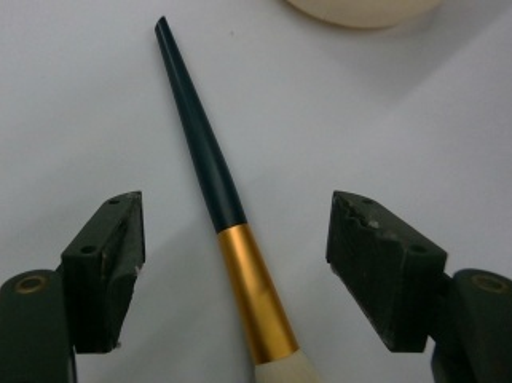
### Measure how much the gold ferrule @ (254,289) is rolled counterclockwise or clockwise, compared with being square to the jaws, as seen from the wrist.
21 degrees CCW

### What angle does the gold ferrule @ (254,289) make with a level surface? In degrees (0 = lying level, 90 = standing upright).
0 degrees

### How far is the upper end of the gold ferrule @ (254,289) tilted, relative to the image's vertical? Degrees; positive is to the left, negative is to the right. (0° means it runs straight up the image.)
19

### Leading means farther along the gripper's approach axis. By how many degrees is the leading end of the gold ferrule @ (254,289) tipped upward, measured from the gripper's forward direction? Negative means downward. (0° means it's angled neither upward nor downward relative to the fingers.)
55

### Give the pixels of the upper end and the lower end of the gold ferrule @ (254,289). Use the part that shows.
(232,227) and (278,358)

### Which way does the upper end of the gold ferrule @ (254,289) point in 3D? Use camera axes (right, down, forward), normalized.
x=-0.34, y=-0.91, z=0.25

